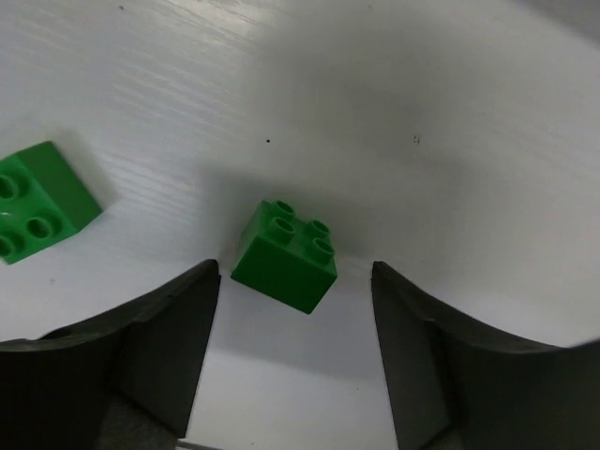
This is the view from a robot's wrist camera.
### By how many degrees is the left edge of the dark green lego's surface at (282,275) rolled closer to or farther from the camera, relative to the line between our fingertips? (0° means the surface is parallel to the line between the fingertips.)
farther from the camera by 1 deg

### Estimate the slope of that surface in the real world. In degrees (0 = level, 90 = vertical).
4 deg

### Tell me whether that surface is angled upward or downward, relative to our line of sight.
downward

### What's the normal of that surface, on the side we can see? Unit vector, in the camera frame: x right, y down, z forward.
x=-0.05, y=0.40, z=-0.91

